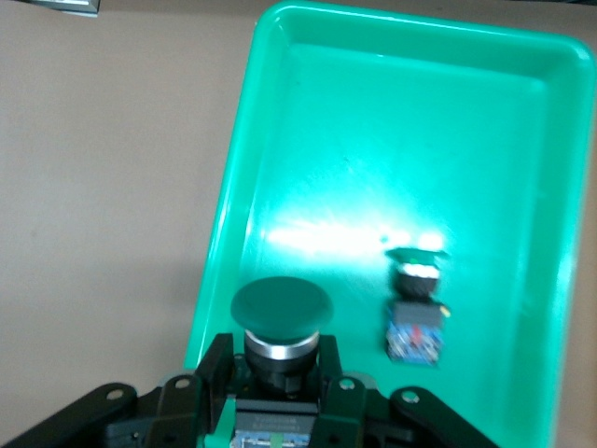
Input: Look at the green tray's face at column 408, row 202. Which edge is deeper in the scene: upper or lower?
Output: the upper edge
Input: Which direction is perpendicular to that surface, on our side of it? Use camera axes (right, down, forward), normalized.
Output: x=-0.07, y=-0.08, z=-0.99
